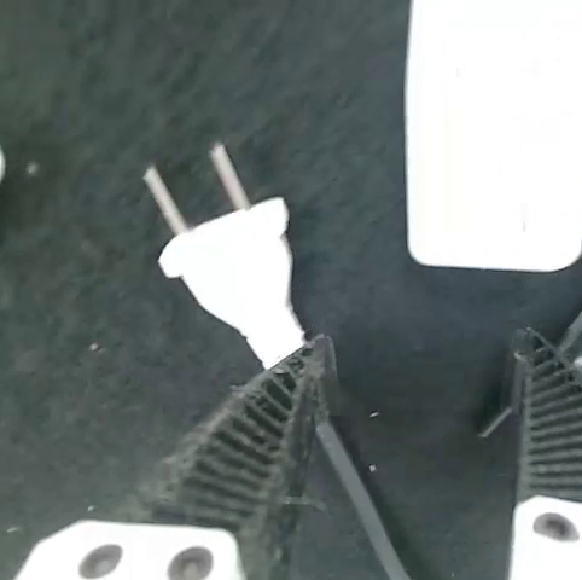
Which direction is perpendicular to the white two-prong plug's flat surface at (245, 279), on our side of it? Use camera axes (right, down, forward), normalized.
(-0.01, 0.37, -0.93)
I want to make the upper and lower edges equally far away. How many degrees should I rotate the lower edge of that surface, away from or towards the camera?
turn it towards the camera by 20 degrees
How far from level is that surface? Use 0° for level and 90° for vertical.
3 degrees
